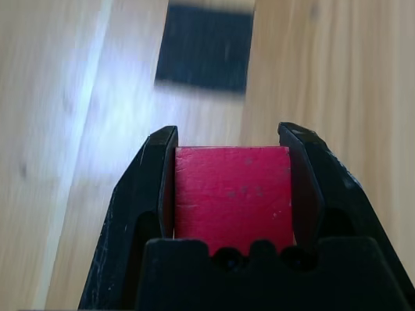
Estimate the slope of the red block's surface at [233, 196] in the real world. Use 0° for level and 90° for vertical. 1 deg
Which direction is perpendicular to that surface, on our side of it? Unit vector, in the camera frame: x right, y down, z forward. x=0.05, y=-0.13, z=-0.99
